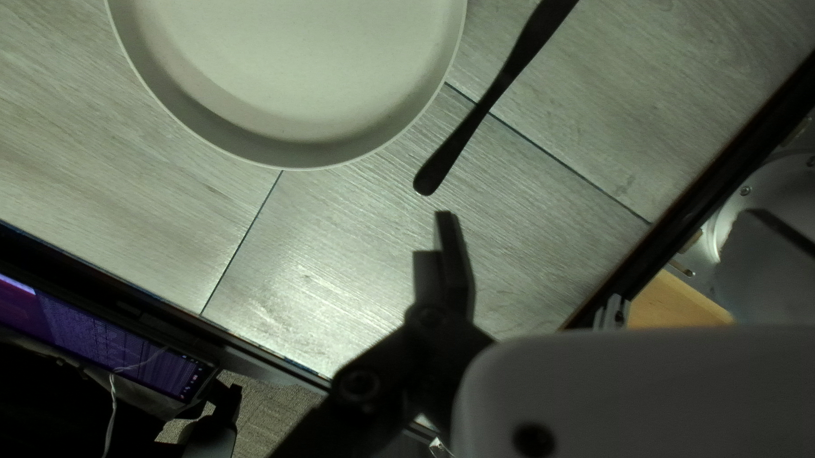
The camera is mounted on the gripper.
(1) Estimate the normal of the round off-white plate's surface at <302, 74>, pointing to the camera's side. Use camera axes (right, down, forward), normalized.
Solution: (0.03, 0.39, -0.92)
